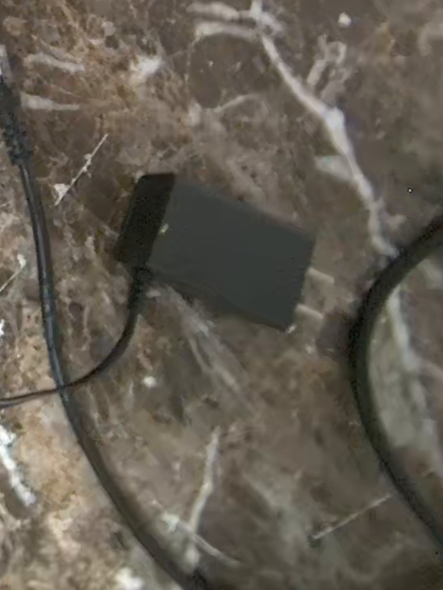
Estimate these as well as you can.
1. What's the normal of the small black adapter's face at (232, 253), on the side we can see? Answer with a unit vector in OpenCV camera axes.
(0.51, 0.18, -0.84)
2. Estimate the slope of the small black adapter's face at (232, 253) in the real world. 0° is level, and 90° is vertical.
3 degrees
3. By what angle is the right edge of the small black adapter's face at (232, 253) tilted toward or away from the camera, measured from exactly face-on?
32 degrees away
